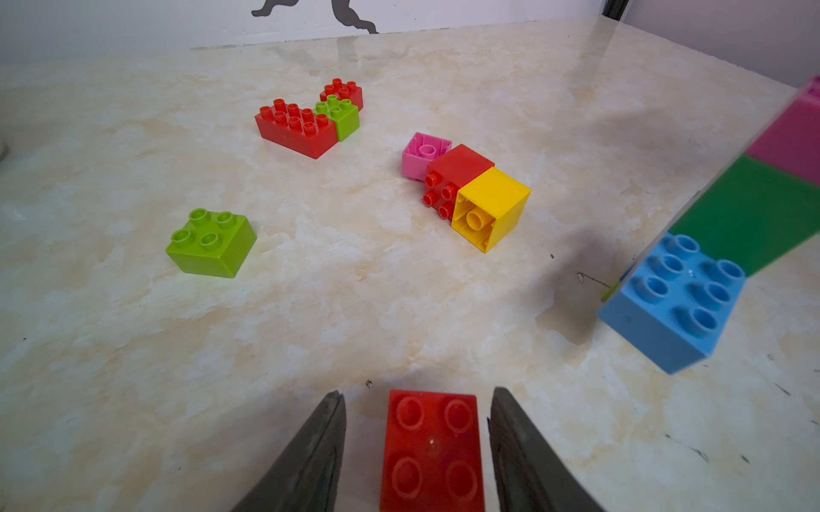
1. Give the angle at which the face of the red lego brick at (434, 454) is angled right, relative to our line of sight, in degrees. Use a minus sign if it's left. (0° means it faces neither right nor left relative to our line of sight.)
4
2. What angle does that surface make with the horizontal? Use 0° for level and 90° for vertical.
3°
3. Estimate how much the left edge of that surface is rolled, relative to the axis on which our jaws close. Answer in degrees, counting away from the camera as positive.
-1
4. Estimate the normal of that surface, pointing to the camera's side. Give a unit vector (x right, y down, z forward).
[0.01, -0.64, -0.77]
